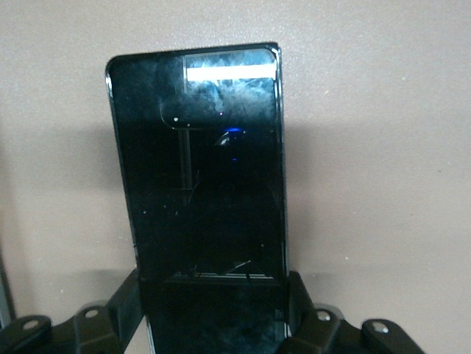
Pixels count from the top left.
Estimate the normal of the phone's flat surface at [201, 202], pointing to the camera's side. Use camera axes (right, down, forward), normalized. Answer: [-0.07, 0.23, -0.97]
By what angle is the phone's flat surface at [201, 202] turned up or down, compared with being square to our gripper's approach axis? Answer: 7° down
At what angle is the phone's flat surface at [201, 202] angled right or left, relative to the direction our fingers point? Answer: 4° left
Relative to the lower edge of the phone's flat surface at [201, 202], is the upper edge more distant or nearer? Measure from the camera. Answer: nearer
